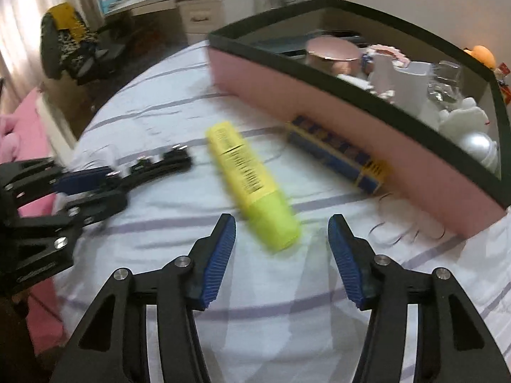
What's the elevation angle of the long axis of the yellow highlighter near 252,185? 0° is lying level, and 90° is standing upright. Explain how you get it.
Ends: upper 218,123; lower 288,246
Axis, lower to upper (right, down, forward): (-0.44, -0.77, 0.46)
Up: (-0.09, -0.48, -0.87)
Result: 1 deg
